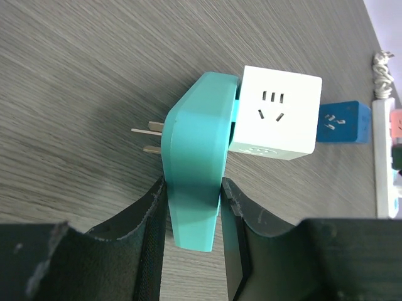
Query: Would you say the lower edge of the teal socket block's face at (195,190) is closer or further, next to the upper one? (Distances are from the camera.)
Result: Further.
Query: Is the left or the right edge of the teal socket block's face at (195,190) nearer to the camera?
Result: Right.
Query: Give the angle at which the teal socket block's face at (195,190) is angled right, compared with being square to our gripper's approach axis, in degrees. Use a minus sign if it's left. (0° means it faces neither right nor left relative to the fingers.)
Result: -6
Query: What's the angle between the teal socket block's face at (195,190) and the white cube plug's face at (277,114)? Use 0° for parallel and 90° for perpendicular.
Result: 52 degrees.
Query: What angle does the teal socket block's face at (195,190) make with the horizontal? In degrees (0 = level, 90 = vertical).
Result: 60 degrees.
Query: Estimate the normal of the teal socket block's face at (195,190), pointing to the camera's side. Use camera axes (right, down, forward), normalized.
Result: (-0.10, 0.67, -0.73)
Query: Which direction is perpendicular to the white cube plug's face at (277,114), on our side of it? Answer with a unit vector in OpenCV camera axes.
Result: (0.00, -0.15, -0.99)
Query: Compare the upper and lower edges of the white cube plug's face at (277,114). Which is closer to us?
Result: Lower.
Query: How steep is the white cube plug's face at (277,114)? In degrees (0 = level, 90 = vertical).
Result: 42 degrees.
